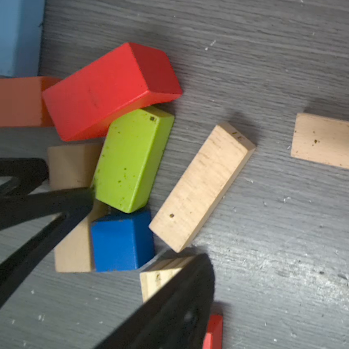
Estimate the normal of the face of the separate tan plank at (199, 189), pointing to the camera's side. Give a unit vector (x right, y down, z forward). (-0.58, 0.21, -0.78)
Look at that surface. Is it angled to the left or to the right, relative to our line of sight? Left.
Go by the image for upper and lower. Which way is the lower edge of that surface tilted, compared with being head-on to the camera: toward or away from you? Away.
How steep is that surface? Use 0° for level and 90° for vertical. 0 degrees.
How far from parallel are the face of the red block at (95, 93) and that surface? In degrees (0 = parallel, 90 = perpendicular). 2 degrees.
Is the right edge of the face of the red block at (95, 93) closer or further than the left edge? Closer.
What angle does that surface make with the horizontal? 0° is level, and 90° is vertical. 2 degrees.
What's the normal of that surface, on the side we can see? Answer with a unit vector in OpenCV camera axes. (-0.58, 0.24, -0.78)
